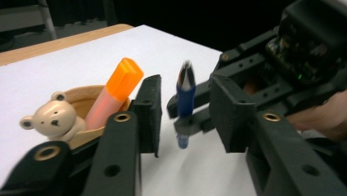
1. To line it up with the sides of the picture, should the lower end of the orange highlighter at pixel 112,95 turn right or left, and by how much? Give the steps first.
Ends: lower 88,130; upper 135,62
Result: Turn it right by 35 degrees
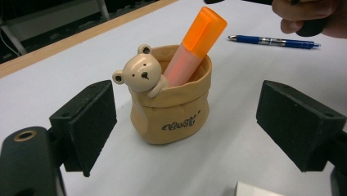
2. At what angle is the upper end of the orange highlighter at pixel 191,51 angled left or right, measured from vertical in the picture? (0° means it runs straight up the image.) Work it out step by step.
Ends: upper 215,13; lower 169,85
Result: Right by 32 degrees
